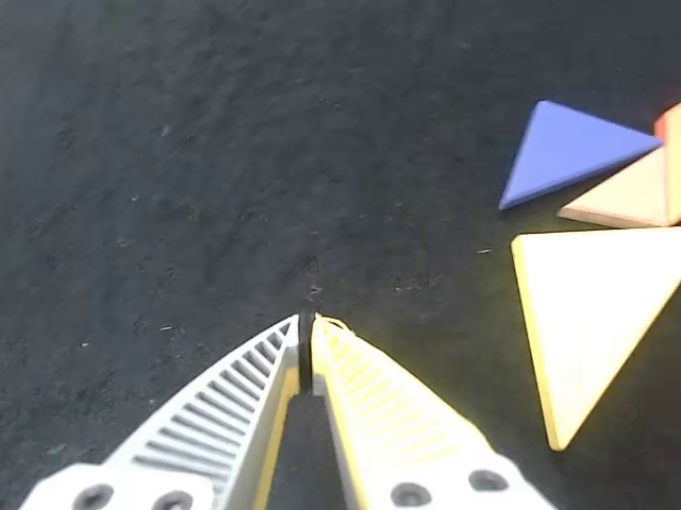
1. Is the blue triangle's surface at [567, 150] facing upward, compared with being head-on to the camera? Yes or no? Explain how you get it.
Normal (right, down, forward): x=0.03, y=-0.27, z=-0.96
Result: Yes
